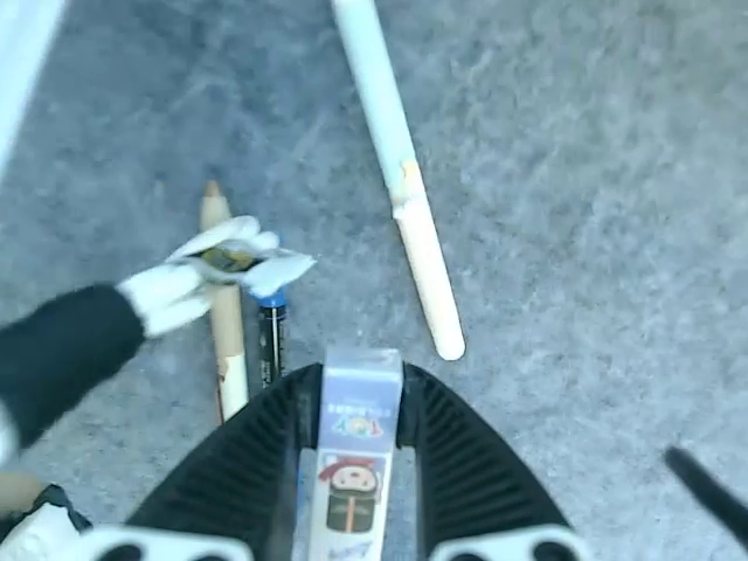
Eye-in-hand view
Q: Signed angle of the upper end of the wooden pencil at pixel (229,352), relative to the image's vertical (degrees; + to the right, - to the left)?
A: -5
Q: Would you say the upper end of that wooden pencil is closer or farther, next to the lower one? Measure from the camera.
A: closer
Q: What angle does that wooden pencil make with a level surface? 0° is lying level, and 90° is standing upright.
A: 0°
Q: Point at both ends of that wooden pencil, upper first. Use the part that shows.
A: (223,286) and (235,419)
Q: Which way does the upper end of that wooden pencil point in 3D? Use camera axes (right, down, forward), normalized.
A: [0.03, -0.91, -0.41]
